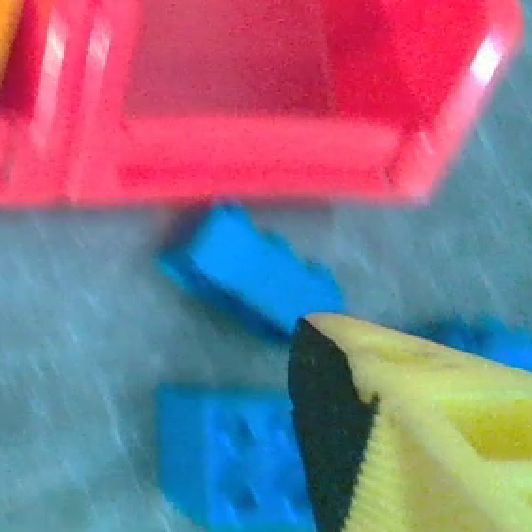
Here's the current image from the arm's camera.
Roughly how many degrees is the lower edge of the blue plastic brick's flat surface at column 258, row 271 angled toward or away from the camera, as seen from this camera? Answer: toward by 3°
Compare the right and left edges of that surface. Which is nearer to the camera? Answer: left
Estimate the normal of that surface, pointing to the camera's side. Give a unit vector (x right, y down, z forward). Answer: (0.45, -0.05, -0.89)
